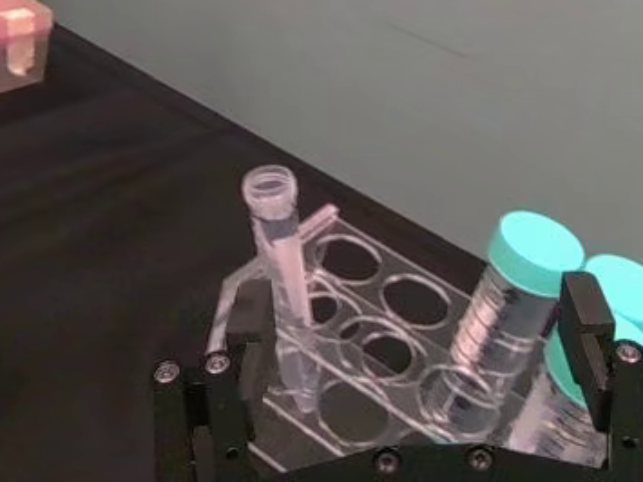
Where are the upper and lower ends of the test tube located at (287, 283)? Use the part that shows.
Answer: (267, 165) and (308, 412)
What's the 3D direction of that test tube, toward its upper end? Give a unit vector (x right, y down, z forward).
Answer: [-0.12, -0.78, -0.62]
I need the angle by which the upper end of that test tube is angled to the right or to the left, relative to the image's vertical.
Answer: Left by 10°.
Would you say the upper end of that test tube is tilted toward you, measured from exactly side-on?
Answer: Yep.
